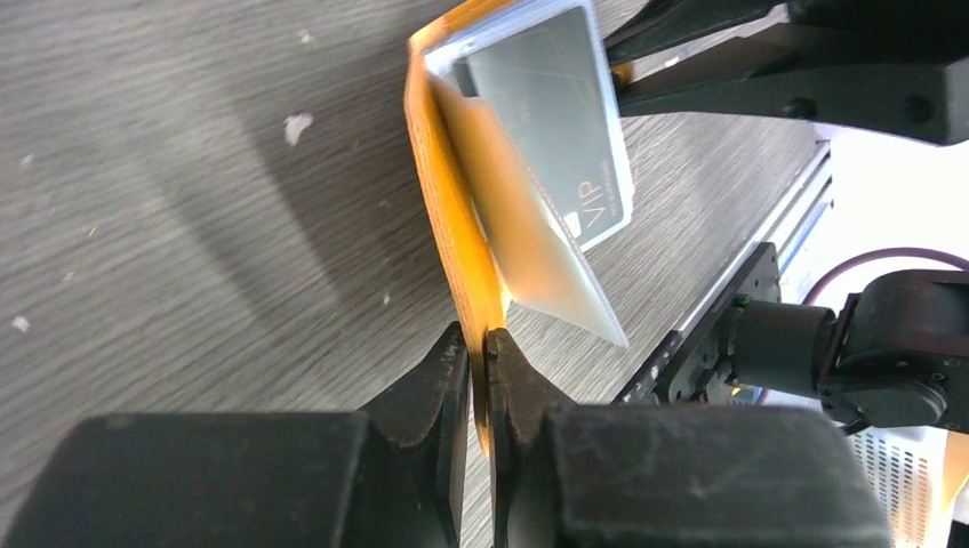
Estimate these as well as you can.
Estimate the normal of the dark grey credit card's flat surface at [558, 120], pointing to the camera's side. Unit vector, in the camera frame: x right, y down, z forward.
x=0.38, y=0.37, z=-0.85

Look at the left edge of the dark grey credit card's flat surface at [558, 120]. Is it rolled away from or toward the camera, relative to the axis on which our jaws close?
toward

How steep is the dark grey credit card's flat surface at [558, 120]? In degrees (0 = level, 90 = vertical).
25 degrees

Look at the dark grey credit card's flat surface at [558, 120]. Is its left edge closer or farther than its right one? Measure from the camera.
closer

